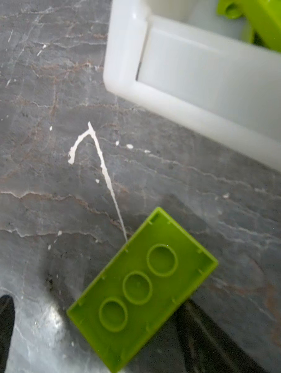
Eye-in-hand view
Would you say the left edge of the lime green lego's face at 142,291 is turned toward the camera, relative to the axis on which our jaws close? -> no
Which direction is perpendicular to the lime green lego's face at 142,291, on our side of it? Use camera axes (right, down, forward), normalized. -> (-0.11, -0.16, -0.98)
